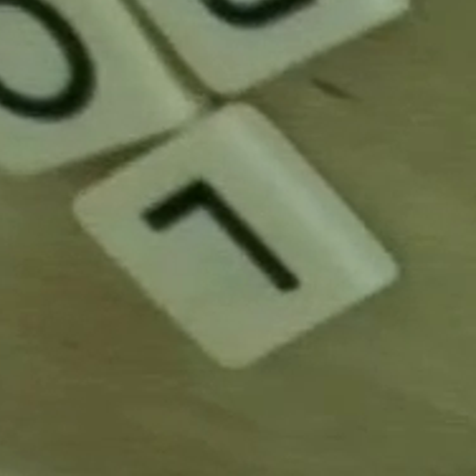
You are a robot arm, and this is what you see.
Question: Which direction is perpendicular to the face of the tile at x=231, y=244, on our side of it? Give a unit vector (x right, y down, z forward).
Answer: x=-0.53, y=0.39, z=-0.75

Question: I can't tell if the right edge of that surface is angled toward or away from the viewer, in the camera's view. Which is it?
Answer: Toward.

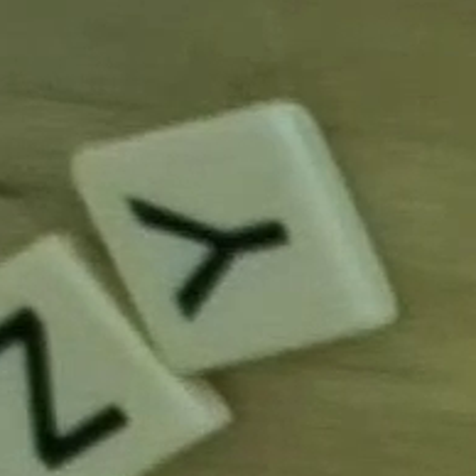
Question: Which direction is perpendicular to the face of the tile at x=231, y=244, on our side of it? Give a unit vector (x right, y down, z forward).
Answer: x=-0.51, y=0.13, z=-0.85

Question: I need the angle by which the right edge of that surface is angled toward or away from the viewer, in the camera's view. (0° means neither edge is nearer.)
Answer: 31° toward.

